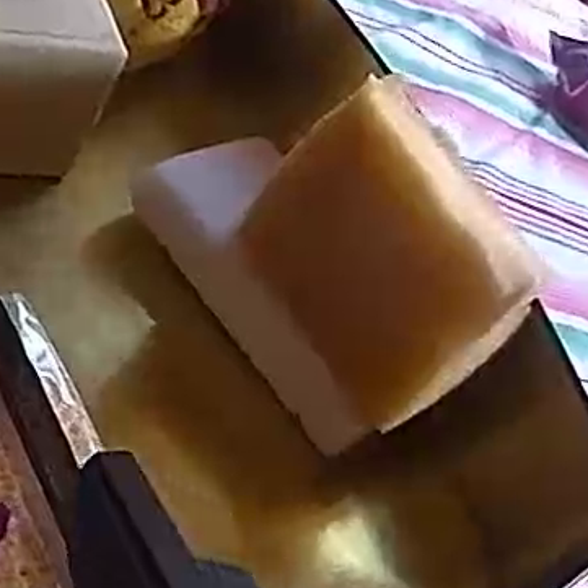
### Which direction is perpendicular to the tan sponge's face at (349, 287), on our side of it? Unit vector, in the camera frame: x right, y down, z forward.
[-0.50, 0.19, -0.84]

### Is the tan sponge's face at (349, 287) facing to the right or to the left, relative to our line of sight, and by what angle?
28 degrees left

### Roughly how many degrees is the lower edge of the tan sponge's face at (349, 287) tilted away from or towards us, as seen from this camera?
12 degrees away

